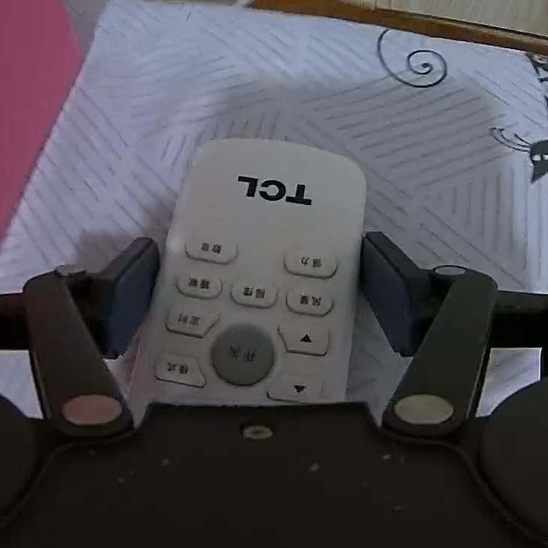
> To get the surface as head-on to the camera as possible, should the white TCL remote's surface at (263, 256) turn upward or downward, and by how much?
turn it down by 24 deg
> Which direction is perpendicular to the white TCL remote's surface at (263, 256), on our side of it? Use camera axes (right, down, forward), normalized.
[0.02, -0.38, -0.93]
